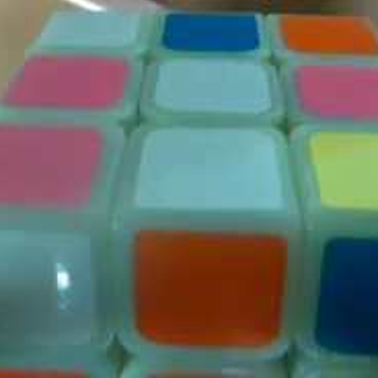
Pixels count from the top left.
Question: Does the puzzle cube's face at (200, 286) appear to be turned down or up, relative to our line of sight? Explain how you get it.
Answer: Normal (right, down, forward): [-0.03, 0.56, -0.83]
Result: Down.

